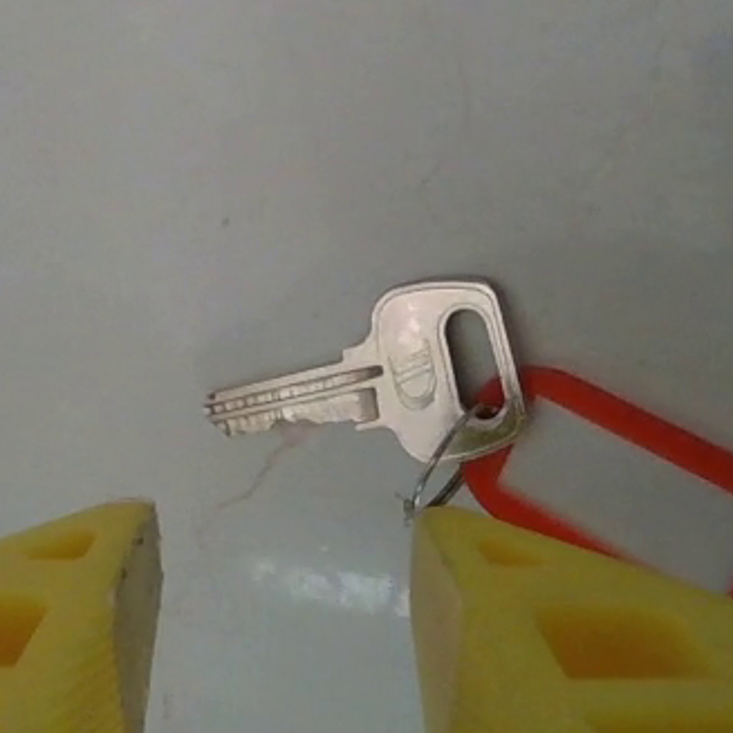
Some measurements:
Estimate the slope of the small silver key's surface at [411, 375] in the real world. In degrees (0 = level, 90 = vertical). 6 degrees
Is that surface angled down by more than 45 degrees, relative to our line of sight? No
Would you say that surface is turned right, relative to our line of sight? No
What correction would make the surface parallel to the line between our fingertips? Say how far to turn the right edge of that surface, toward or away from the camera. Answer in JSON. {"turn": "away", "degrees": 31}
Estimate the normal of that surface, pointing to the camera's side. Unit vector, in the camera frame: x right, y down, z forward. [-0.44, 0.34, -0.83]
